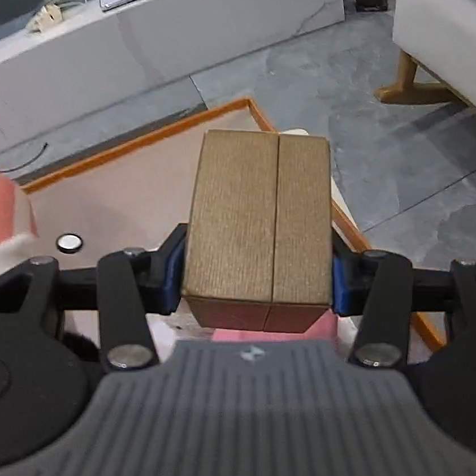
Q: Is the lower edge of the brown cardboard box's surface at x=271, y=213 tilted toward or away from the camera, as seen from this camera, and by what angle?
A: toward the camera by 28 degrees
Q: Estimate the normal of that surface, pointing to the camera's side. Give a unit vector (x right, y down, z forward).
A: x=-0.01, y=-0.42, z=-0.91
